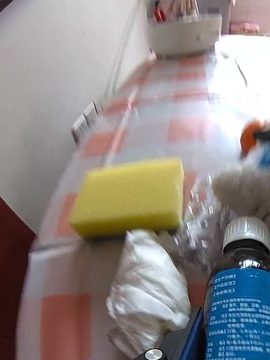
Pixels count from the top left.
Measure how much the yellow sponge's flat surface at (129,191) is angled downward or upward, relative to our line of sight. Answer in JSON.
{"direction": "up", "degrees": 46}
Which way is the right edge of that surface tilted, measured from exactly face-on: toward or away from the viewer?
Toward
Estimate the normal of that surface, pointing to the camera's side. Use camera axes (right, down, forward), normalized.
x=-0.25, y=-0.72, z=-0.64
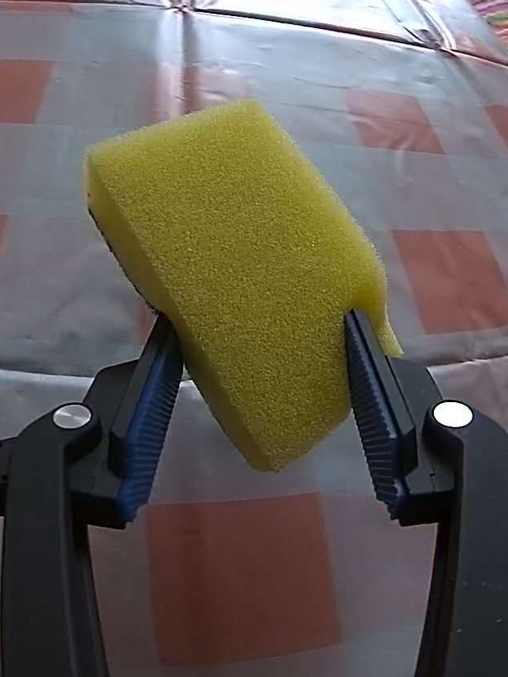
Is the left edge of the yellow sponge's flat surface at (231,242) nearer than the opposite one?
Yes
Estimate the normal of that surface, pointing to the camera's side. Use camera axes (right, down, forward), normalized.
x=0.29, y=-0.25, z=-0.92
